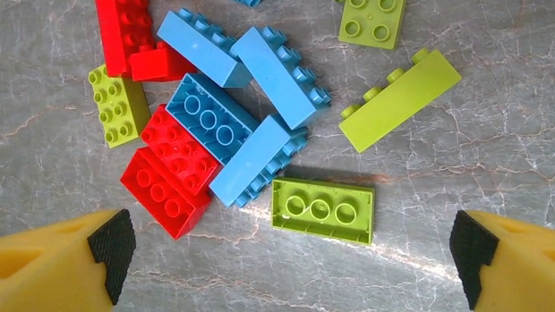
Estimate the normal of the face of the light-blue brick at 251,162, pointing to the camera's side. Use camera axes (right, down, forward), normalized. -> [-0.39, 0.19, -0.90]
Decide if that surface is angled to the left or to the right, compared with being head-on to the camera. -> left
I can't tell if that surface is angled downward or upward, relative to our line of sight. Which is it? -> down
